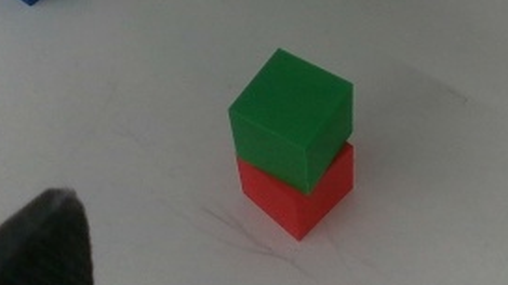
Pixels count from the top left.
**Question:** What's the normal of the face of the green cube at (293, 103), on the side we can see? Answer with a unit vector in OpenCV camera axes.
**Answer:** (-0.08, -0.48, -0.87)

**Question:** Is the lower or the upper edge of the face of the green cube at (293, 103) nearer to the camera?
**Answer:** lower

